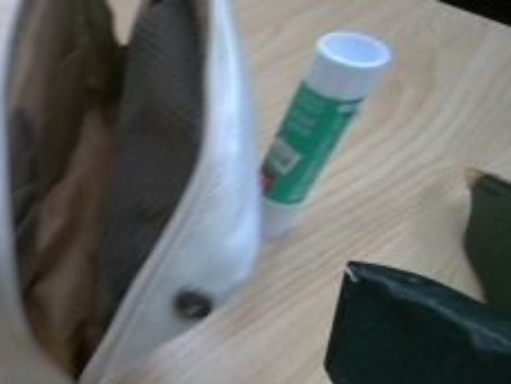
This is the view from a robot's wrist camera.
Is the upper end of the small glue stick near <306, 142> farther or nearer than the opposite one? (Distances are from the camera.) nearer
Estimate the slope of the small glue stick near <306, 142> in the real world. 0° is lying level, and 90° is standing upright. 88 deg
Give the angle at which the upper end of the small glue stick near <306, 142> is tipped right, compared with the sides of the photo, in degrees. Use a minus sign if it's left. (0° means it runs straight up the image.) 26
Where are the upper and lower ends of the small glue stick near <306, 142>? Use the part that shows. <359, 34> and <260, 235>
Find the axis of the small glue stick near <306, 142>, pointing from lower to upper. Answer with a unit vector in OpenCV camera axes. [0.27, -0.73, -0.63]
